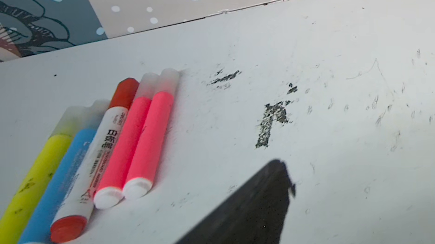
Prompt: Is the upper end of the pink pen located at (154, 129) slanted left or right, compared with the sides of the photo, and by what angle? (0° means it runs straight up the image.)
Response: 17° right

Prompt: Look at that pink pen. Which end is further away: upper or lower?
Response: the upper end

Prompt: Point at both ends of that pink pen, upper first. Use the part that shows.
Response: (172, 68) and (134, 199)

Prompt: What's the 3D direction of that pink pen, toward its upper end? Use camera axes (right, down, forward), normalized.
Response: x=-0.01, y=-0.66, z=0.76

